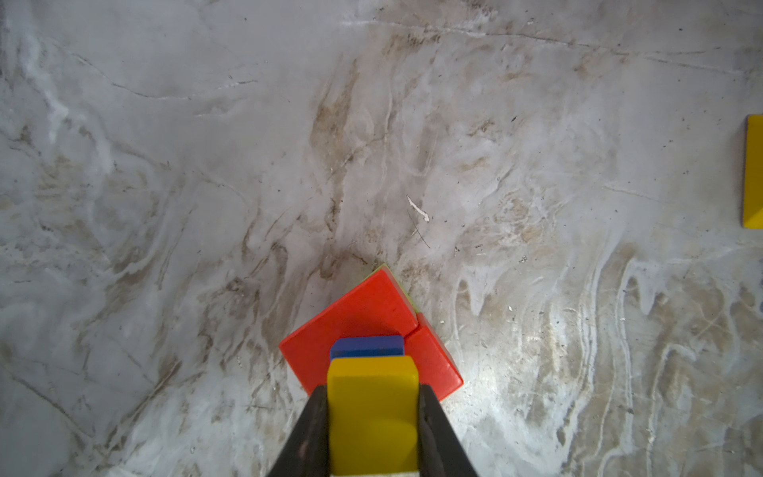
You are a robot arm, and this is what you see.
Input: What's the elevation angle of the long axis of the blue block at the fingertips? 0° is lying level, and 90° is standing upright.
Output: 3°
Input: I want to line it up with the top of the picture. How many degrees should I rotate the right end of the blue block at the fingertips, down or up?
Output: turn it 3° down
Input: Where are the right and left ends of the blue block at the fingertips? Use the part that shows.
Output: (x=404, y=345) and (x=330, y=349)
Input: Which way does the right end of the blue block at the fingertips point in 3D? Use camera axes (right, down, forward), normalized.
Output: x=1.00, y=-0.06, z=-0.02
